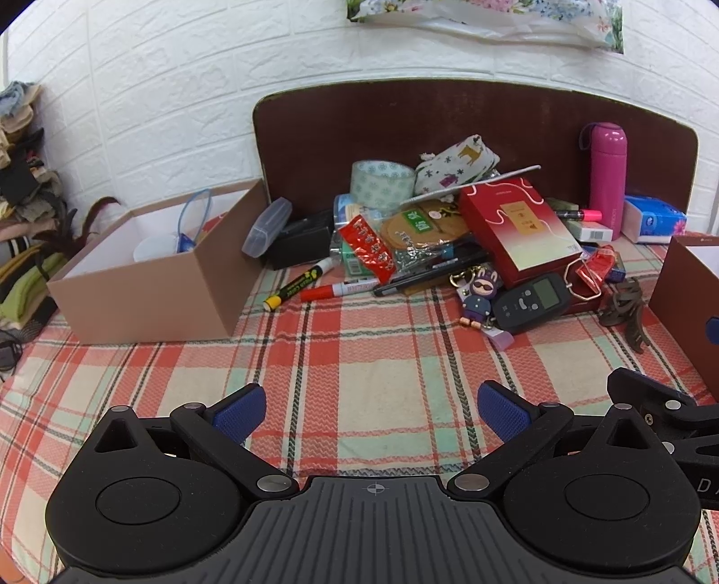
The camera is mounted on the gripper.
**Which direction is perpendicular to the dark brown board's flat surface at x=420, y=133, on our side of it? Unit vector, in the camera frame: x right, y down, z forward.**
x=-0.05, y=0.55, z=-0.83

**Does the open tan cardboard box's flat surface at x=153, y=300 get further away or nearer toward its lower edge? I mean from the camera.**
further away

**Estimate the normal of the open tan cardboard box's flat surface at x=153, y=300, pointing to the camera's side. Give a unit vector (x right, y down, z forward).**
x=-0.01, y=0.60, z=-0.80

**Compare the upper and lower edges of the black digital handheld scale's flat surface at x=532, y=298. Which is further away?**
upper

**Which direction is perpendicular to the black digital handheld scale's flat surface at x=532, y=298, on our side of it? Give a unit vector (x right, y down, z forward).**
x=-0.44, y=-0.38, z=-0.81

